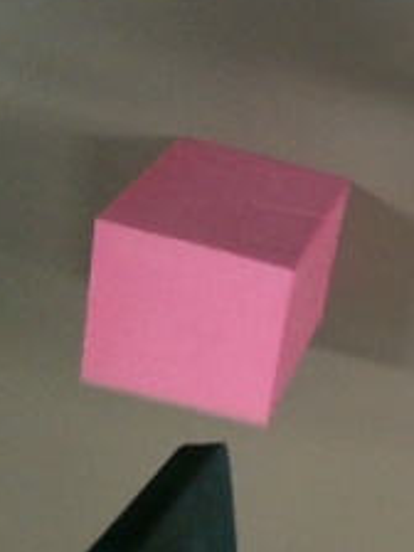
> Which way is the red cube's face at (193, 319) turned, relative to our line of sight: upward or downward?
down
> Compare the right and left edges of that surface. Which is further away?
left
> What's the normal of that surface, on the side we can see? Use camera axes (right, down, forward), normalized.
x=-0.39, y=0.52, z=-0.76
